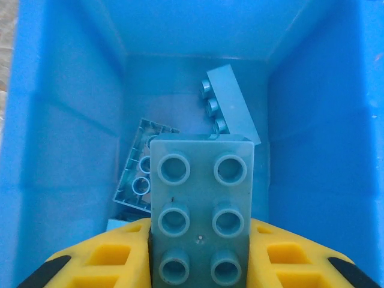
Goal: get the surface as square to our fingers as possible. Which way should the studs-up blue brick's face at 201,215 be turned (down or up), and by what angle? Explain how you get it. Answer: Normal (right, down, forward): (-0.03, 0.11, -0.99)
Fingers: (0.02, -0.43, 0.90)
Result: Turn it 19 degrees down
